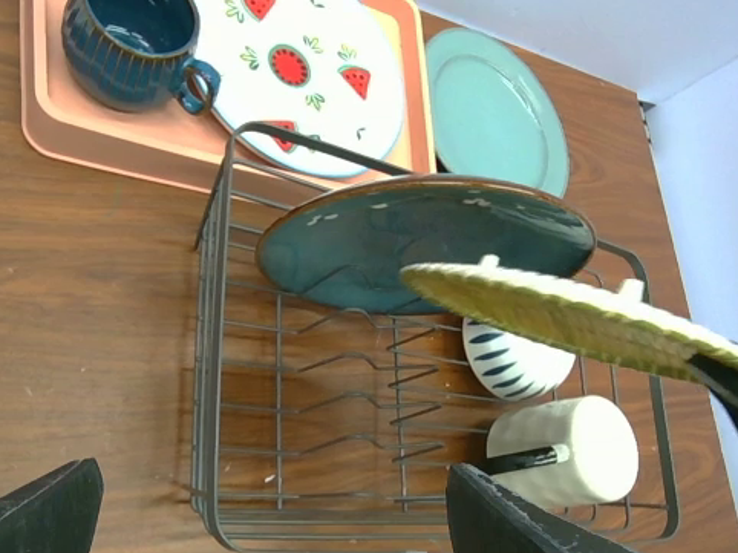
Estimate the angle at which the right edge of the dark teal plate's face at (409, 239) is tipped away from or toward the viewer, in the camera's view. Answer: Away from the viewer by 3°
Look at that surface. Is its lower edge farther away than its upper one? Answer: Yes
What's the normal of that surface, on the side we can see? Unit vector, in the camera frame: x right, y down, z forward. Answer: [0.00, 0.93, -0.36]
